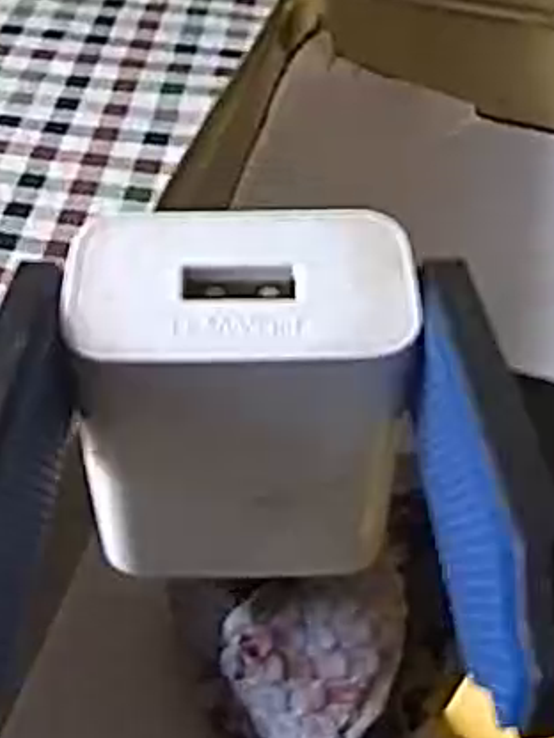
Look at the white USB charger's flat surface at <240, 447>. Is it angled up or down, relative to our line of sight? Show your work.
Normal (right, down, forward): x=0.03, y=0.79, z=-0.62
Result: down
